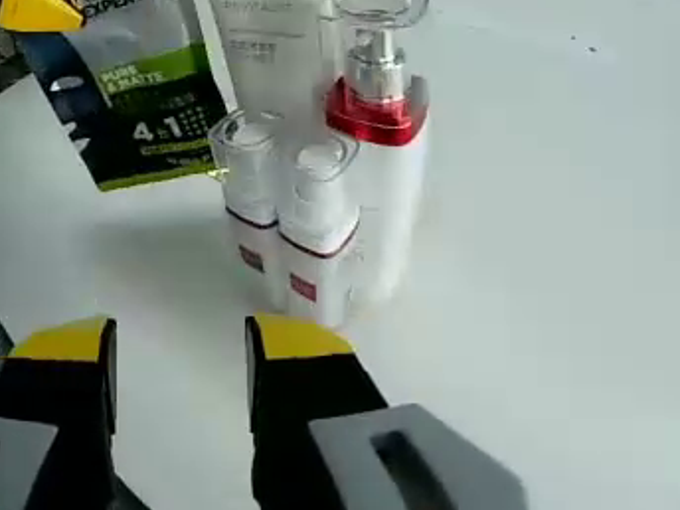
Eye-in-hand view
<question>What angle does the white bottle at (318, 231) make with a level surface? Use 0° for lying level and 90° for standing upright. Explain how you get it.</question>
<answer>Ends: upper (314, 134); lower (318, 327)
Axis, lower to upper (right, down, forward): x=0.01, y=-0.68, z=-0.73
Up: x=0.02, y=-0.58, z=-0.81
Result: 83 degrees</answer>
